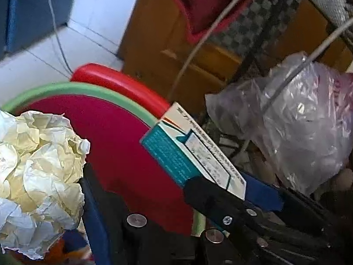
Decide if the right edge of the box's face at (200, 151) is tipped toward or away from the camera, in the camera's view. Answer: Away from the camera.
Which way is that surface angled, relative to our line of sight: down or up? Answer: Up.
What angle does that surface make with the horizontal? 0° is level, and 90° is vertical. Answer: 16°.
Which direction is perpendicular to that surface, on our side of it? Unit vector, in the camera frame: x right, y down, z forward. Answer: [0.68, -0.57, -0.45]
